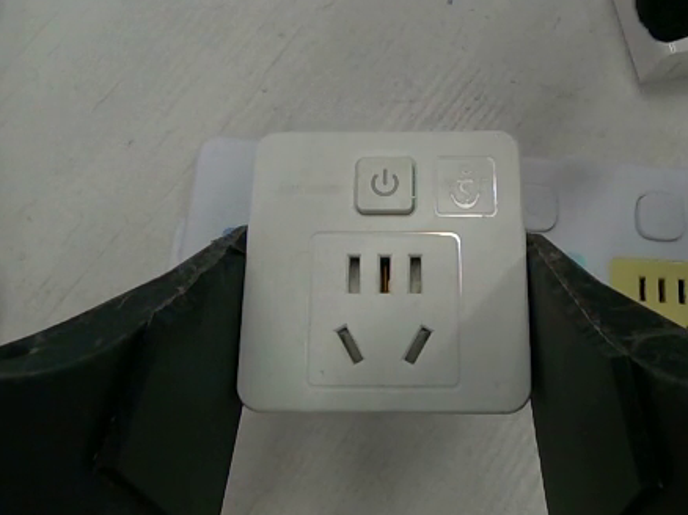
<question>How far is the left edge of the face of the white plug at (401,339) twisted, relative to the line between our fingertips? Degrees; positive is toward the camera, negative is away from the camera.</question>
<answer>-1</answer>
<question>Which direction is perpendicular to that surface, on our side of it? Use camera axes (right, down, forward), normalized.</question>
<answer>x=-0.13, y=-0.13, z=-0.98</answer>
